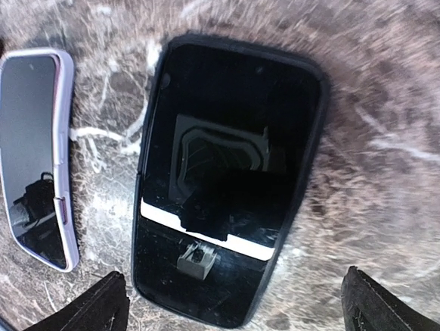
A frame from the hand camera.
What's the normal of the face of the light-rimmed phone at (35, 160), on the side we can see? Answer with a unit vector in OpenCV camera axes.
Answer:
(-0.24, 0.23, -0.94)
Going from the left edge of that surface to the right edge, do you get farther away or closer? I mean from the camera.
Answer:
closer
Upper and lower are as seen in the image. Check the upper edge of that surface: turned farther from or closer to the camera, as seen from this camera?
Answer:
closer
